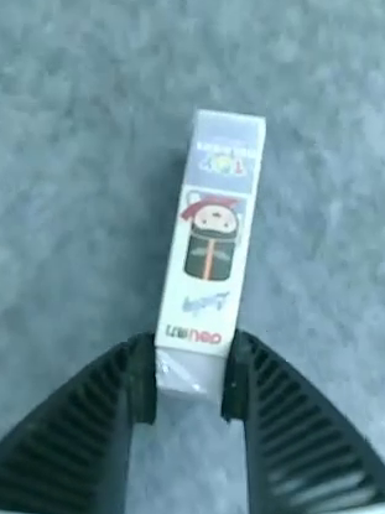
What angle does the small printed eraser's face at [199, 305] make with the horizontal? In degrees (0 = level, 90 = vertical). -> 7°
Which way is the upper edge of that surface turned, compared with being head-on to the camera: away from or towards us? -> towards
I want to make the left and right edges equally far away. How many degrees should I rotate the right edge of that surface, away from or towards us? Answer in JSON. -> {"turn": "away", "degrees": 5}
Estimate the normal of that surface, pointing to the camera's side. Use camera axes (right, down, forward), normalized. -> x=-0.10, y=0.08, z=-0.99
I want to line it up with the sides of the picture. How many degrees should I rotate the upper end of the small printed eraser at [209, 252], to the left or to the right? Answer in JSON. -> {"turn": "left", "degrees": 10}
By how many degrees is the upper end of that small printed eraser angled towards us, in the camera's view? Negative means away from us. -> 2
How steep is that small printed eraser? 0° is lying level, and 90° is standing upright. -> 4°
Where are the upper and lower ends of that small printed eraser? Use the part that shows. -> [234, 112] and [183, 392]
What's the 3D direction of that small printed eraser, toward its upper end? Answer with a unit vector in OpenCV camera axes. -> x=0.18, y=-0.98, z=-0.05
